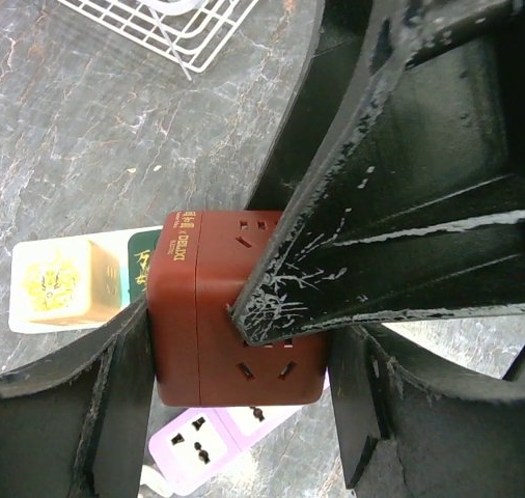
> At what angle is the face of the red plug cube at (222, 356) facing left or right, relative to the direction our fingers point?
Right by 5 degrees
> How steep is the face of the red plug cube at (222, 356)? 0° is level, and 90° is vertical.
43 degrees
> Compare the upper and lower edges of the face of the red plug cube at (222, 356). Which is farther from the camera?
The lower edge
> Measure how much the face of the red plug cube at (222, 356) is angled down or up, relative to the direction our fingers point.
Up by 23 degrees
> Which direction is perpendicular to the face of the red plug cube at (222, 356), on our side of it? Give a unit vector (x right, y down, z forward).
[0.10, 0.45, -0.89]
